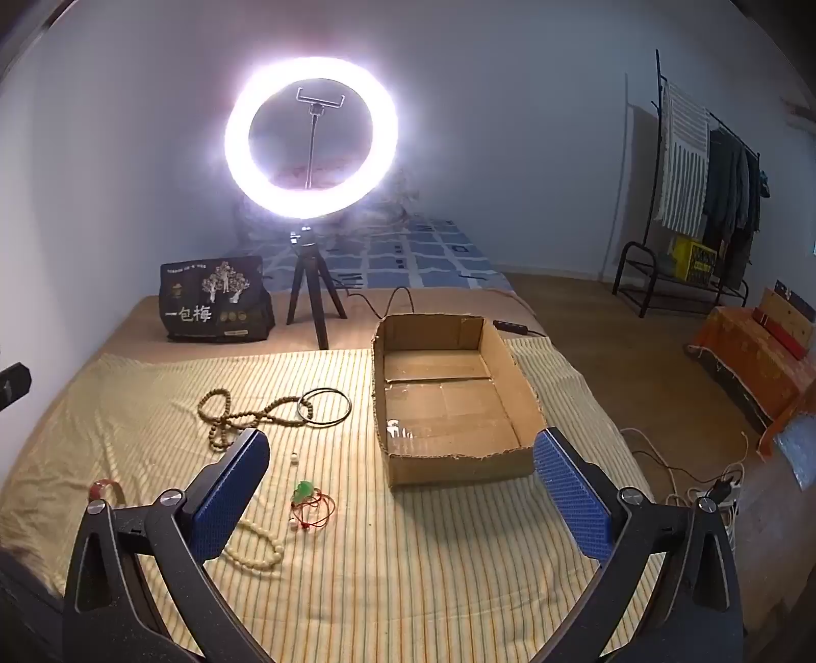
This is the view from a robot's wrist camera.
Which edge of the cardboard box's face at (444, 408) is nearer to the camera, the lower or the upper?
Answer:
Lower
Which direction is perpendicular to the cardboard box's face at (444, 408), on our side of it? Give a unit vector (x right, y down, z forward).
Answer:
[0.03, -0.86, -0.51]
